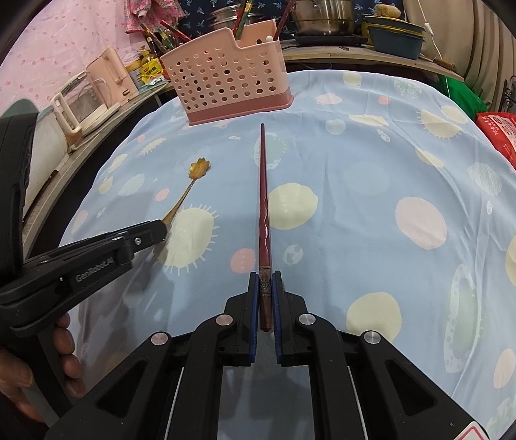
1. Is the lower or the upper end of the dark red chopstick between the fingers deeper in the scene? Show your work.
Ends: lower [266, 331]; upper [262, 124]
Axis, upper to lower (right, down, forward): [-0.01, 0.77, -0.64]
Result: Upper
